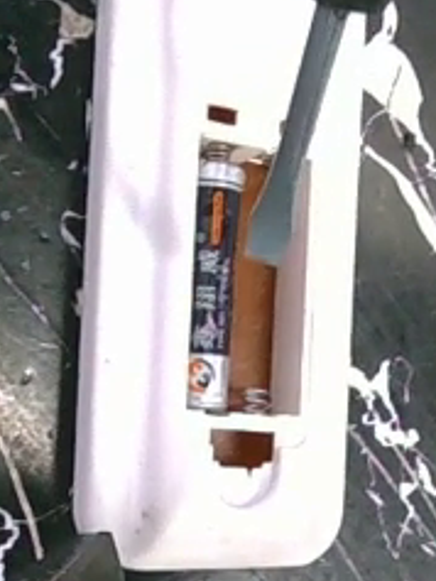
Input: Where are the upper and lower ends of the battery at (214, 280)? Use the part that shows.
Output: (222, 146) and (207, 409)
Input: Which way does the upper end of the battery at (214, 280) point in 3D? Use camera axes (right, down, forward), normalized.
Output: [0.06, -1.00, 0.07]
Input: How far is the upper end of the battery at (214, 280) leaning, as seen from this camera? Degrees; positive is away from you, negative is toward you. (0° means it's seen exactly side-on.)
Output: 4
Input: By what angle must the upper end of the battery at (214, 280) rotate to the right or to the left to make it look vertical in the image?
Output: Turn it 3° left.
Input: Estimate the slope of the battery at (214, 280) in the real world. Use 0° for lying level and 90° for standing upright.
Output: 4°.
